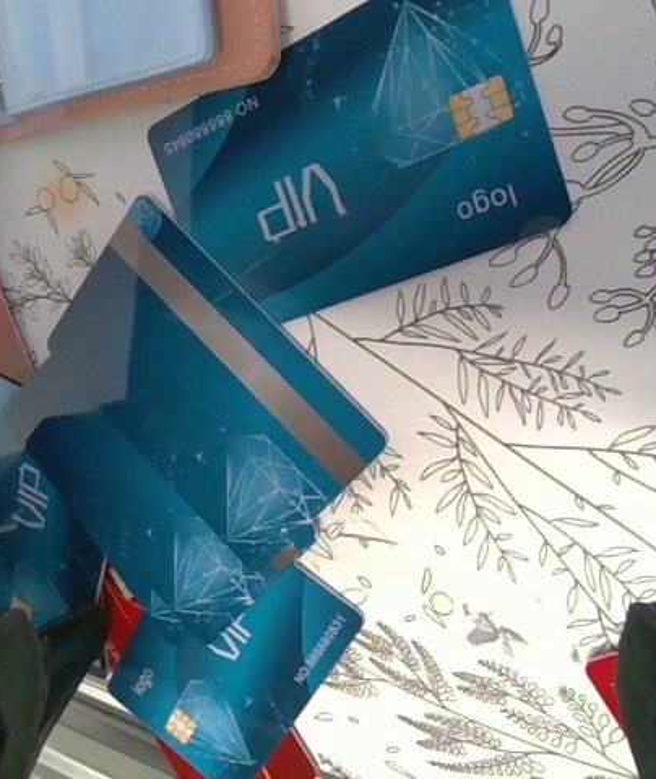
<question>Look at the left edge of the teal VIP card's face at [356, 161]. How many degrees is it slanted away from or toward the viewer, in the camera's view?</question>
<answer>22 deg away from the viewer</answer>
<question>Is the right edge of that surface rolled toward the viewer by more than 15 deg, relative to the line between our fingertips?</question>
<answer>Yes</answer>
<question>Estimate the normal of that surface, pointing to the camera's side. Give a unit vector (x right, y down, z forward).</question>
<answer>[-0.41, 0.25, -0.87]</answer>
